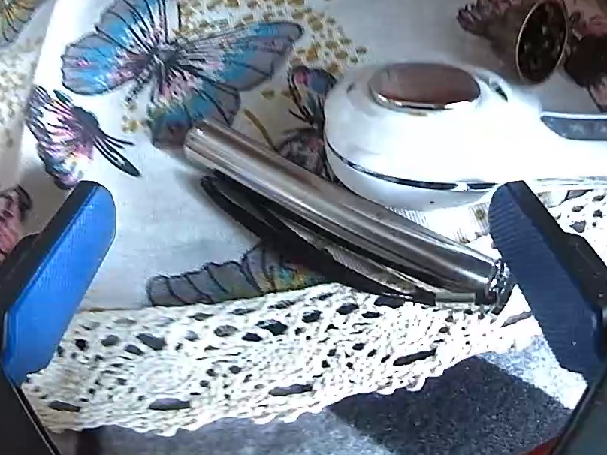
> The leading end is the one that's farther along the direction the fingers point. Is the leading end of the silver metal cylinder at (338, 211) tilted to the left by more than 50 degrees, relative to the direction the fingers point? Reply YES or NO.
YES
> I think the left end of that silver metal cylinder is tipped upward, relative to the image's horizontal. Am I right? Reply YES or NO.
YES
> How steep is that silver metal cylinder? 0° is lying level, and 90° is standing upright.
1 degree
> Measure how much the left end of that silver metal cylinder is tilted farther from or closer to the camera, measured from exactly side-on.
11 degrees farther
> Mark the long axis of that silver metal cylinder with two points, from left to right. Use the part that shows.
(191, 126) and (490, 285)
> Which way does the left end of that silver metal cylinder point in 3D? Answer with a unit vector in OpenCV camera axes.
(-0.84, -0.49, 0.21)
